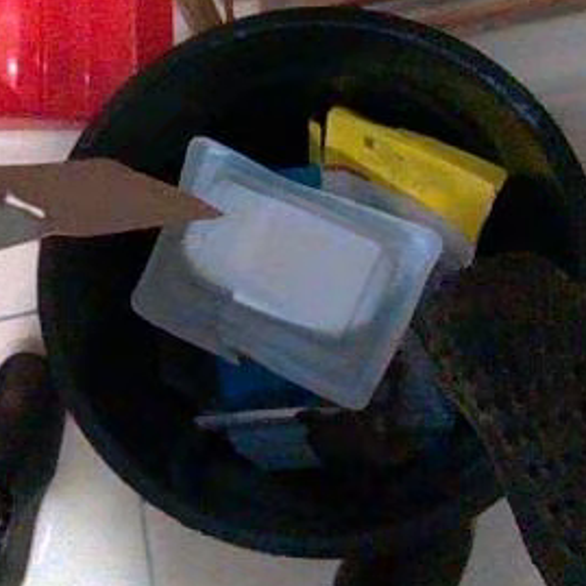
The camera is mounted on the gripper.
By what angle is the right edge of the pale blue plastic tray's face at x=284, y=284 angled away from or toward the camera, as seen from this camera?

2° toward the camera.

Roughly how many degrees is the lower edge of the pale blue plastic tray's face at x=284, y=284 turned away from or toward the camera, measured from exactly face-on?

1° away from the camera.

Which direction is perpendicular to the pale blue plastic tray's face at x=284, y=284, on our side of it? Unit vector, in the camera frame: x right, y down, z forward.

(-0.02, 0.03, -1.00)

